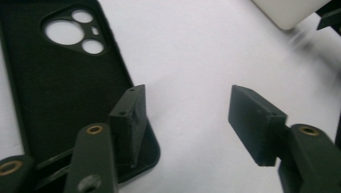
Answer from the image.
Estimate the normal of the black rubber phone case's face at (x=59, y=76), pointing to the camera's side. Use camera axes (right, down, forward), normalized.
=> [0.39, -0.42, -0.82]
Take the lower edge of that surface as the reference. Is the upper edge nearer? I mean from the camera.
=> no
